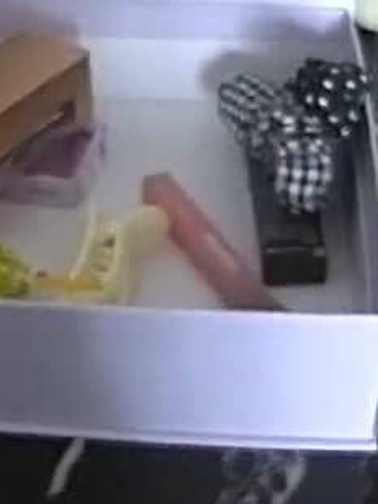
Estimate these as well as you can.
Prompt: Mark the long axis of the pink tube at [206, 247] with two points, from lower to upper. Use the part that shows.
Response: [264, 320] and [148, 174]

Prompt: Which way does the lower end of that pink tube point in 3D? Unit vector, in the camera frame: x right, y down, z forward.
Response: x=0.46, y=0.59, z=-0.66

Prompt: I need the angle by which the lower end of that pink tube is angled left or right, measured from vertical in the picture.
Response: right by 38 degrees

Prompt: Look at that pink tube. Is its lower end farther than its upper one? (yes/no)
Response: no

